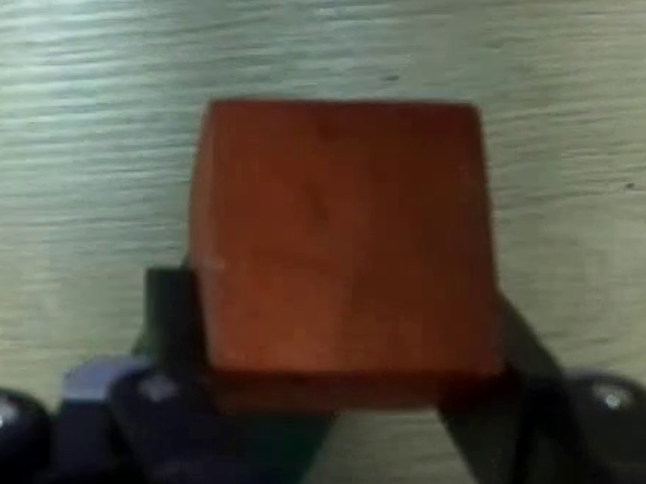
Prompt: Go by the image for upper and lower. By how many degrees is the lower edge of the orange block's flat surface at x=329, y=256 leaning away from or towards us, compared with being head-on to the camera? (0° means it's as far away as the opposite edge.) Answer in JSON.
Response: {"direction": "towards", "degrees": 21}

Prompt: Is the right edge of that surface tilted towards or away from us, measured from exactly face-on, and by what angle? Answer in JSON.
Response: {"direction": "away", "degrees": 14}

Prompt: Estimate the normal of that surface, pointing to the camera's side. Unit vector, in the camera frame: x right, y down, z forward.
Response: (0.22, -0.36, -0.91)

